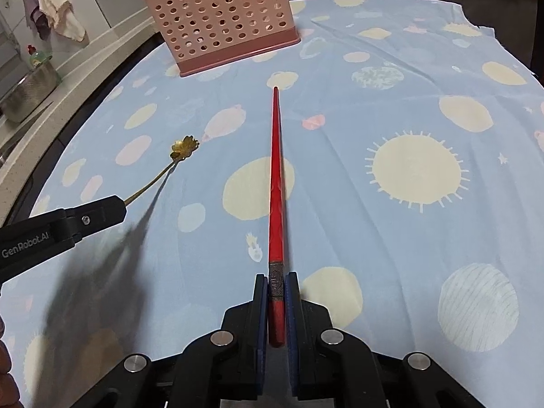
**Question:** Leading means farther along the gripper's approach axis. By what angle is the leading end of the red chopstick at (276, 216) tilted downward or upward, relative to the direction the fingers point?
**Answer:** 33° up

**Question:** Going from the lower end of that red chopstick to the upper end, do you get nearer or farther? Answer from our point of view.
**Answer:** Farther

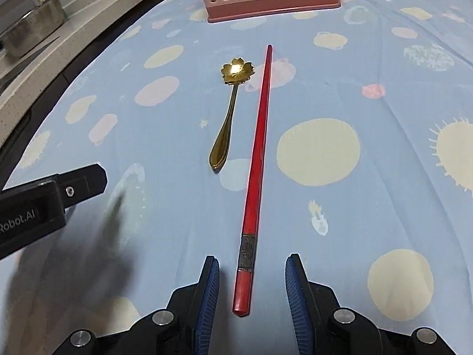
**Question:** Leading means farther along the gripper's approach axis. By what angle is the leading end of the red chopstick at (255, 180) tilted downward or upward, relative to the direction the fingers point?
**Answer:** 43° up

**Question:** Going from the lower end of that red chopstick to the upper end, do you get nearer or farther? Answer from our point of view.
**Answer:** Farther

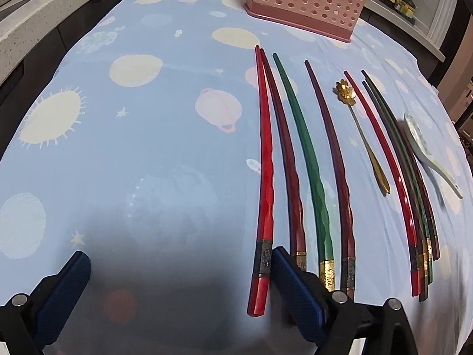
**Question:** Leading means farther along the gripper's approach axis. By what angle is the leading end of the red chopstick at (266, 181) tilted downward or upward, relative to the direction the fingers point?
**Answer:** 49° up

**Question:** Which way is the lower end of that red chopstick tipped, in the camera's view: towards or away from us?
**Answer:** Towards

